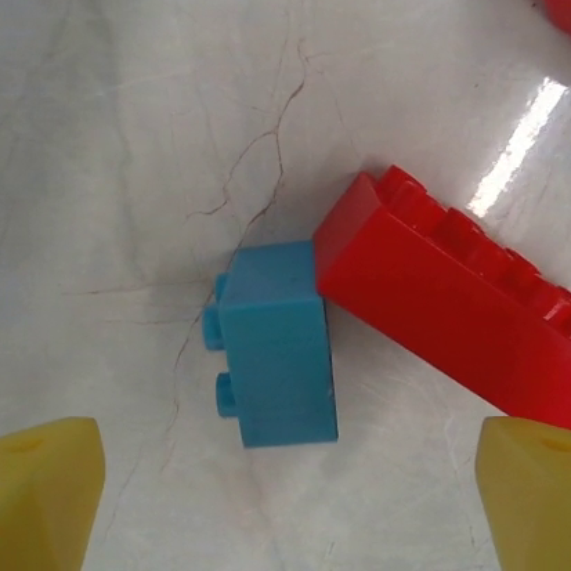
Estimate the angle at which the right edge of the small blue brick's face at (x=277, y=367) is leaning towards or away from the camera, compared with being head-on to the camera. towards by 5 degrees
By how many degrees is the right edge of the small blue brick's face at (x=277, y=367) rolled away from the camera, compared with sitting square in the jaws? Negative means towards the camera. -3
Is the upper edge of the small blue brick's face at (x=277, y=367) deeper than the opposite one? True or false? false
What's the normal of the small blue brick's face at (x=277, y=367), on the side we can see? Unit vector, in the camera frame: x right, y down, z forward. (-0.06, 0.41, -0.91)
